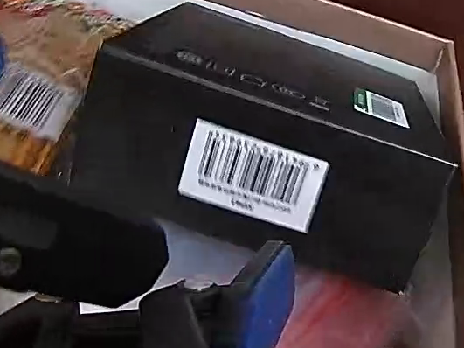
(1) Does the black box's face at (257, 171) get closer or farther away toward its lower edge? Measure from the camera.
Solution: Farther away
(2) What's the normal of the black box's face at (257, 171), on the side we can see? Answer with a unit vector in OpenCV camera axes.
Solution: (-0.11, 0.31, -0.94)
